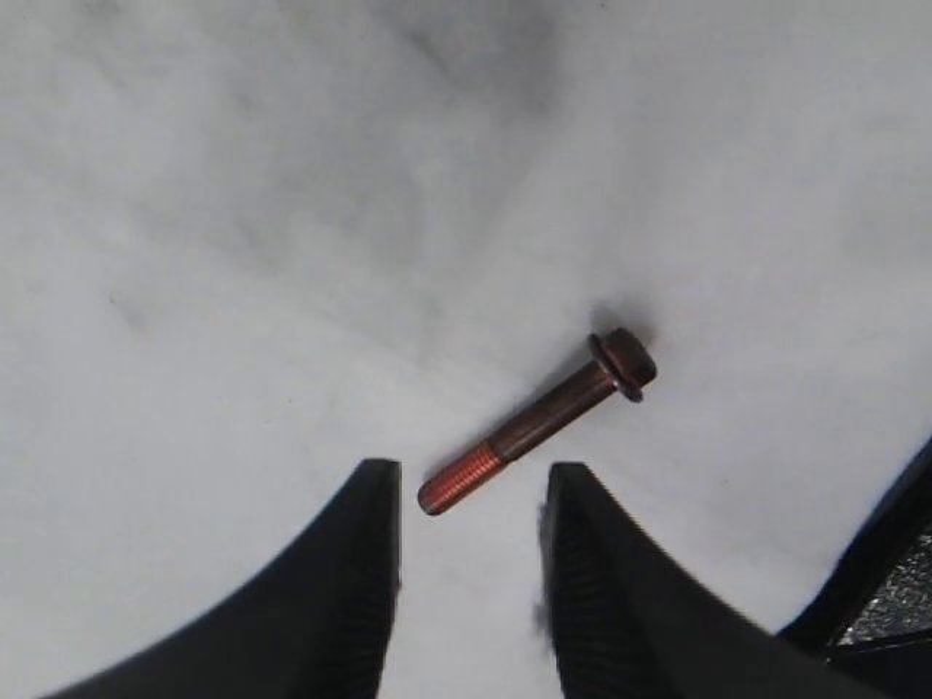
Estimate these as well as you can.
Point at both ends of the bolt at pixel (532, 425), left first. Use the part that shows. (420, 505) and (644, 346)
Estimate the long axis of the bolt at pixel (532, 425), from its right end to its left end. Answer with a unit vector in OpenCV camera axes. (-0.75, 0.58, 0.30)
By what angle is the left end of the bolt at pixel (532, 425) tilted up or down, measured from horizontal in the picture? Down by 35 deg.
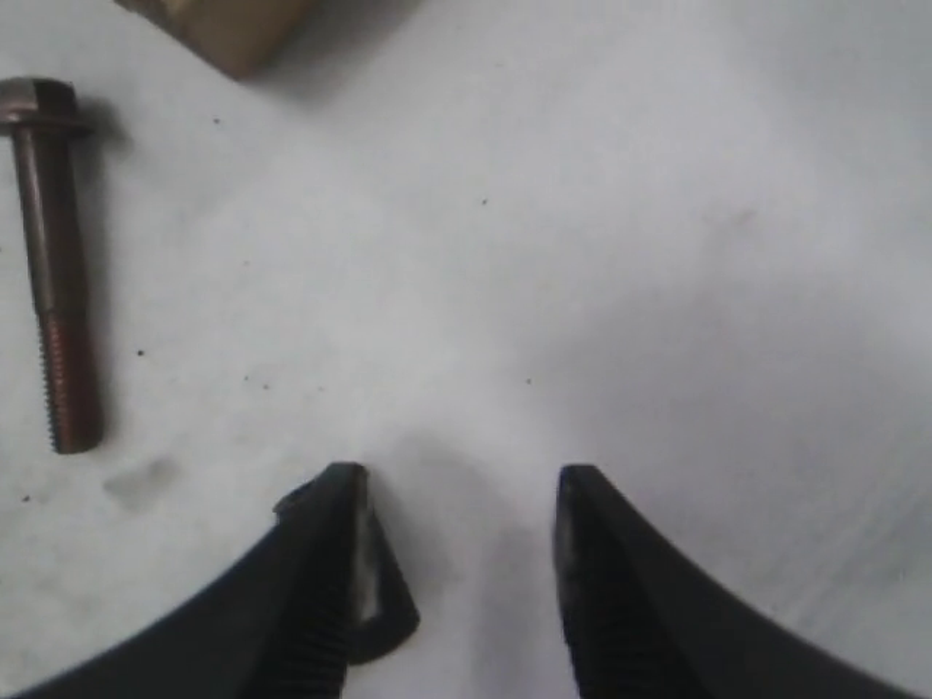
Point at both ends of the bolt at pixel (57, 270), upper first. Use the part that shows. (32, 78) and (82, 452)
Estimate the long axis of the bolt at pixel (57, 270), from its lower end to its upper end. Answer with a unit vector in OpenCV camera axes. (-0.07, -0.99, -0.15)
